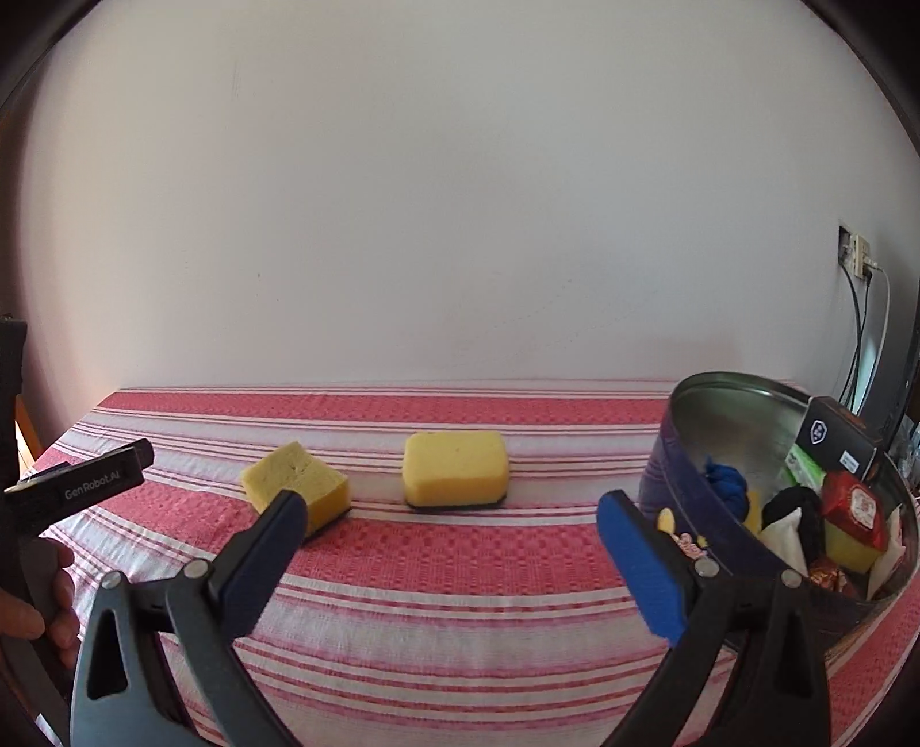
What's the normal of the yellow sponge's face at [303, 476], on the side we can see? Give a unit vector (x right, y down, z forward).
[0.07, -0.86, -0.50]
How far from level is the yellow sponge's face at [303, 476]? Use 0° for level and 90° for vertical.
7°.
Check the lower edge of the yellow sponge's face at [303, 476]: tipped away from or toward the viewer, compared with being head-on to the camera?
Toward.
